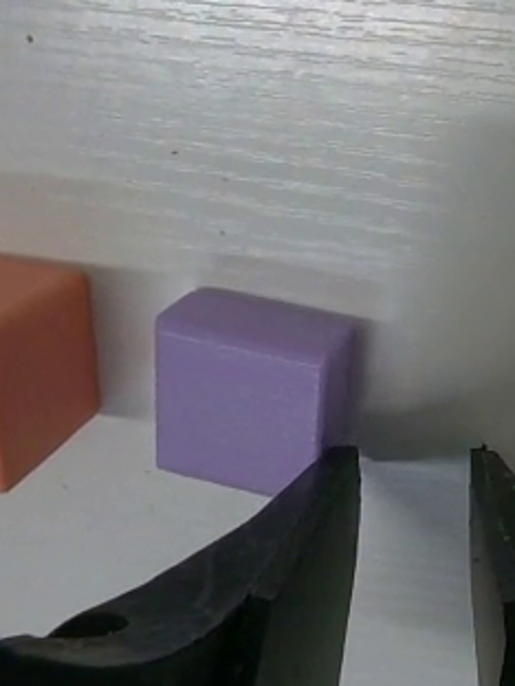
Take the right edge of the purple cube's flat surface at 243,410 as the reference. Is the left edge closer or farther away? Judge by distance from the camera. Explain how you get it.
Normal (right, down, forward): x=-0.37, y=0.38, z=-0.85
Result: Farther away

